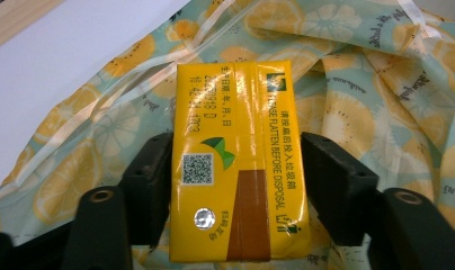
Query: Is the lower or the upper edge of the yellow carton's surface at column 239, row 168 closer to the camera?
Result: the lower edge
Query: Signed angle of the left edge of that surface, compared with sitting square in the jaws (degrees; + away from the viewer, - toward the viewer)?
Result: 4
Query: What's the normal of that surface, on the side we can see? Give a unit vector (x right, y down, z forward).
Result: (-0.03, -0.28, -0.96)
